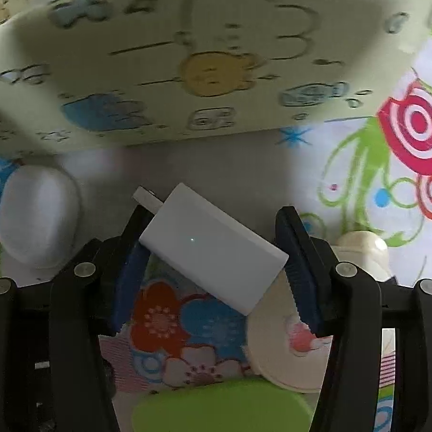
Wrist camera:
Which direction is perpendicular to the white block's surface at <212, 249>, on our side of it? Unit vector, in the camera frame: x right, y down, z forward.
[-0.02, -0.03, -1.00]

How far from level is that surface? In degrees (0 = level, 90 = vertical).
4 degrees

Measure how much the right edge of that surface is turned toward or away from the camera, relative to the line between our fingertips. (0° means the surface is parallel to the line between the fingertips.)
Toward by 2 degrees

